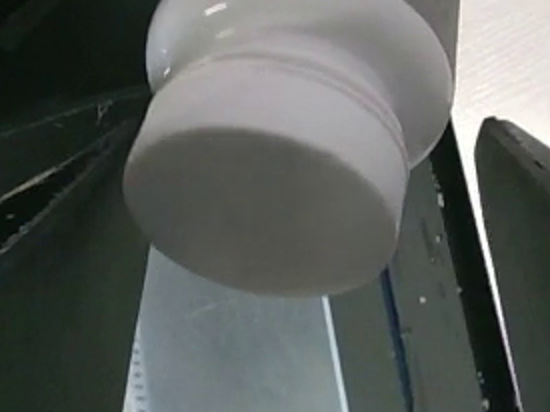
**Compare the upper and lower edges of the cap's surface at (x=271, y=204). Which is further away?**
Lower

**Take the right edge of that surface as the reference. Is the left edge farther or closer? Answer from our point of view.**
Farther

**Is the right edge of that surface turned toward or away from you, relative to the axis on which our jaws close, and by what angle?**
11 deg toward

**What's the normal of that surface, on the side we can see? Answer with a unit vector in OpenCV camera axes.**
[-0.23, 0.71, -0.66]

